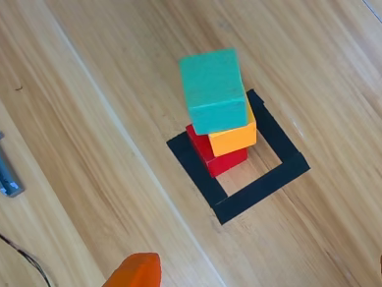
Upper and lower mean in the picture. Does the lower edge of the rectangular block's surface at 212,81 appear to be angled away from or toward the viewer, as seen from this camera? Toward the viewer
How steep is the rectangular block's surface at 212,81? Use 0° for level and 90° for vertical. 2°
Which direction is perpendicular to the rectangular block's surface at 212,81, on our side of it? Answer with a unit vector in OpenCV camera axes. (-0.19, -0.37, -0.91)
